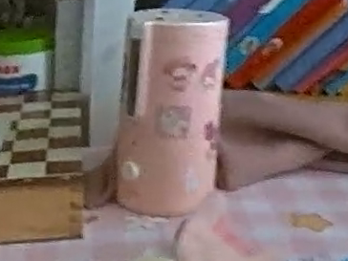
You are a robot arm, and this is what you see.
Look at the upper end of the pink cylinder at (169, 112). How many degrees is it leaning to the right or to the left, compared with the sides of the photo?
right by 4 degrees

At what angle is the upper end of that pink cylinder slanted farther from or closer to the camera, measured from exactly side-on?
closer by 17 degrees

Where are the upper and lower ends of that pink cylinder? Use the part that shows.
(179, 10) and (163, 216)

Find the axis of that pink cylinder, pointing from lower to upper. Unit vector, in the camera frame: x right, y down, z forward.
(0.05, -0.95, -0.31)

